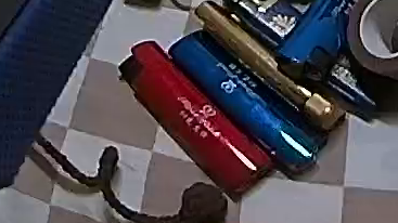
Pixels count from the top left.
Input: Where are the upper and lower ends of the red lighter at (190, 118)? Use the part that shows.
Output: (131, 48) and (253, 184)
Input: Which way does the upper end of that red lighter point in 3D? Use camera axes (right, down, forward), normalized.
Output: [-0.59, -0.69, 0.42]
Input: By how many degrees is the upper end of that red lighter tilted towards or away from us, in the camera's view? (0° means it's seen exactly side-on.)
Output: 25 degrees away.
